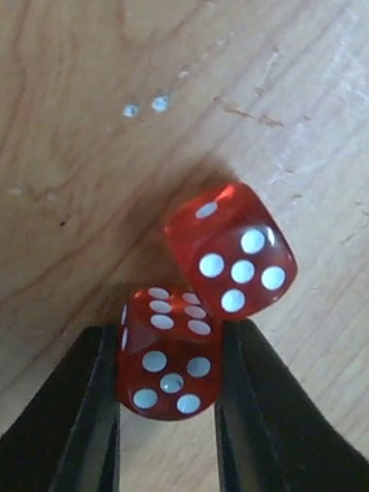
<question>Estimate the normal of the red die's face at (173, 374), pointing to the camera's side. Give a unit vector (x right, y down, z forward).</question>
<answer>[0.16, 0.36, -0.92]</answer>
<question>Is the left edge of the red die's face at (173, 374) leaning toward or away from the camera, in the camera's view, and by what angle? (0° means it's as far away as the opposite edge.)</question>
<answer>toward by 10°</answer>
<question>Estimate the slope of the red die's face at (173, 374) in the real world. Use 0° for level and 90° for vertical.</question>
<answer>3°</answer>
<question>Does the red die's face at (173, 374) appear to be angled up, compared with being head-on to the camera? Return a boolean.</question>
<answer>false</answer>
